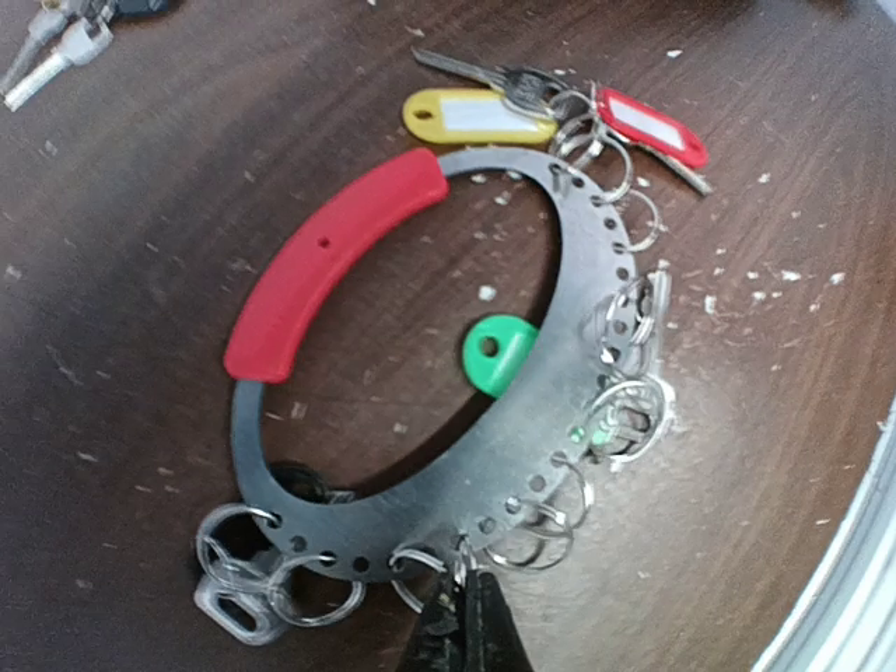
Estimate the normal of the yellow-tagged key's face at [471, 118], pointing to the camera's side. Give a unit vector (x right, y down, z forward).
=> (0.11, -0.21, -0.97)
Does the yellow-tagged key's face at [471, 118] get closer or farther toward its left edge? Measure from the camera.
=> Closer
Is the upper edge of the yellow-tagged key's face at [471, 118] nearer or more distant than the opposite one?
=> More distant
